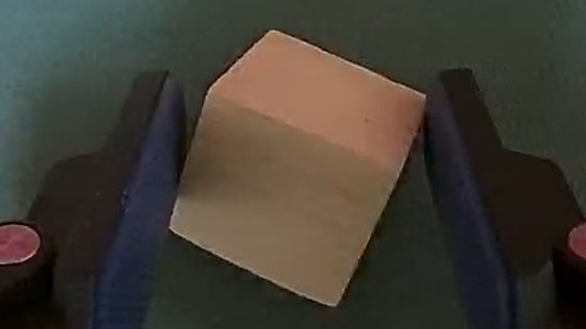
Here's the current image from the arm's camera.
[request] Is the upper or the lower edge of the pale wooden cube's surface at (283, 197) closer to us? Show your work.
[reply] Normal (right, down, forward): [-0.35, 0.55, -0.76]
Result: The upper edge
